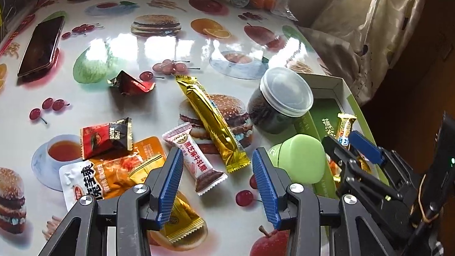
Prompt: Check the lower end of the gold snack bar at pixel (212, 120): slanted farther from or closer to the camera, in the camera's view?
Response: Closer.

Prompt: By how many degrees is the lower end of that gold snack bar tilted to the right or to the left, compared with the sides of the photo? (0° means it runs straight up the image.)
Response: 32 deg right.

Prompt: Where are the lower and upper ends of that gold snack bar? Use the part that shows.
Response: (242, 168) and (182, 71)

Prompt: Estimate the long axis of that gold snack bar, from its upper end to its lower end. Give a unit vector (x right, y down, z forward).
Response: [0.53, 0.81, -0.25]

